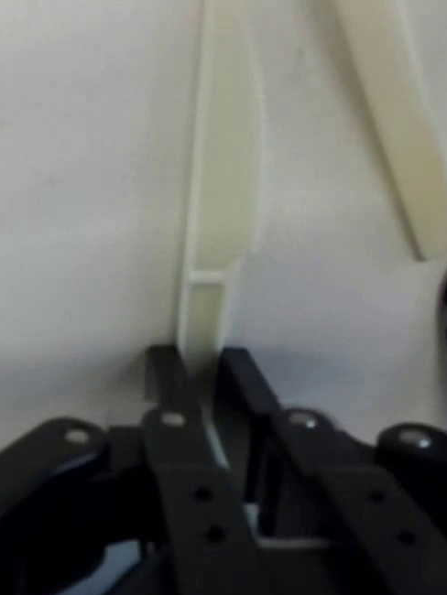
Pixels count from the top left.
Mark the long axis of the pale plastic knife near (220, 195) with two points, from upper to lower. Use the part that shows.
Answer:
(242, 0) and (199, 368)
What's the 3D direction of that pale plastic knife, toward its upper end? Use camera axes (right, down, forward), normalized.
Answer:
[0.11, -0.93, -0.34]
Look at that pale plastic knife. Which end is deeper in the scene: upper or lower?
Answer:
Lower
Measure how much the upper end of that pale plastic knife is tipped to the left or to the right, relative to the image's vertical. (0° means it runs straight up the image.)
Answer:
7 degrees right
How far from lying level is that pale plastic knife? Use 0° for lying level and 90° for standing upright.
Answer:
2 degrees
